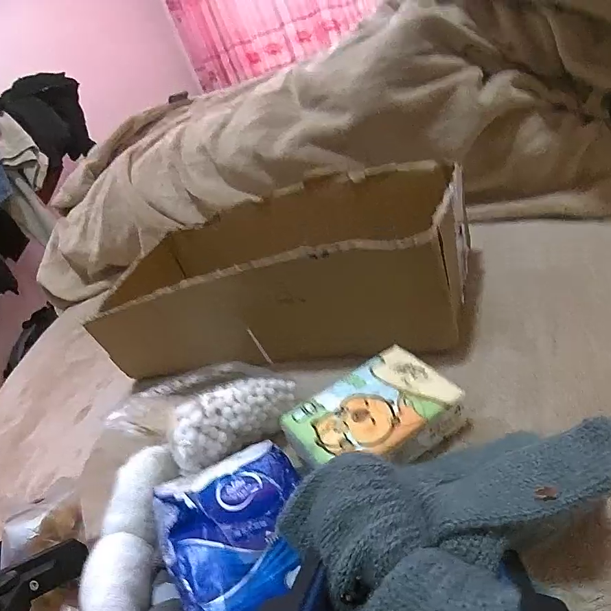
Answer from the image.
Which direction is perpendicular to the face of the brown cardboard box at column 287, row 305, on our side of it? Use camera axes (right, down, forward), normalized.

(-0.30, 0.64, -0.71)

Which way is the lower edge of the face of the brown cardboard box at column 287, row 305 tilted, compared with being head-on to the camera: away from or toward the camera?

Away from the camera

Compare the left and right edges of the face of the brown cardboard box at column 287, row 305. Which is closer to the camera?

The right edge

